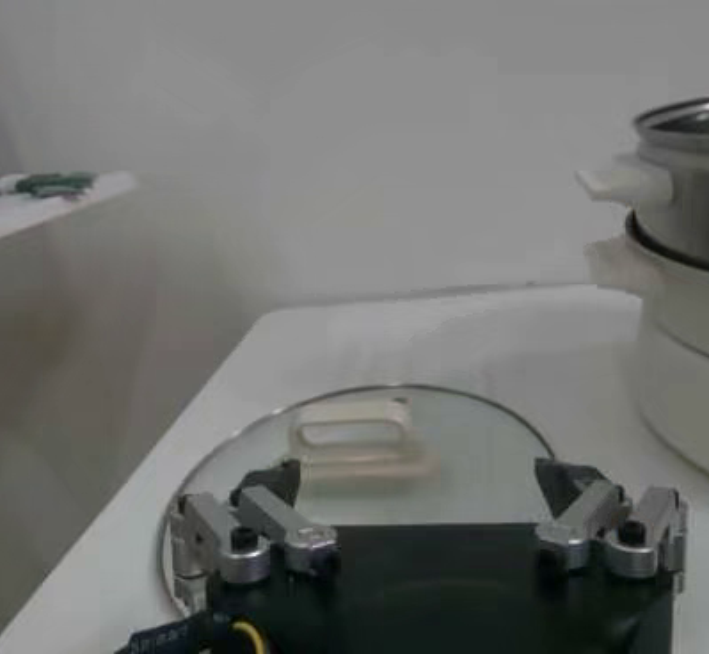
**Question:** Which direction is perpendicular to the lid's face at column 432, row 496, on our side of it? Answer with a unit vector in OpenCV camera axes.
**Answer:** x=-0.16, y=-0.90, z=-0.41

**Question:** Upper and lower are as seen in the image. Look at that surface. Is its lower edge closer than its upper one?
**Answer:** Yes

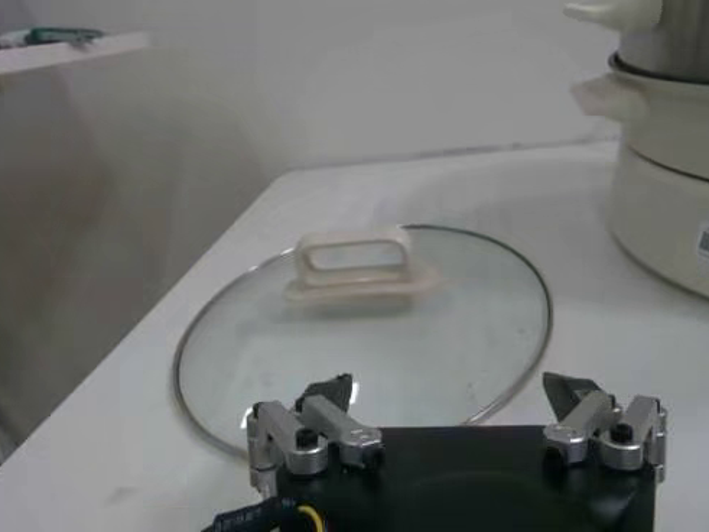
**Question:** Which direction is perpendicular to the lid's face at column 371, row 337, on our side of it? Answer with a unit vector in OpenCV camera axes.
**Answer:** x=-0.19, y=-0.85, z=-0.50

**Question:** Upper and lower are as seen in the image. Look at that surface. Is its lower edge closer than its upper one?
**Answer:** Yes

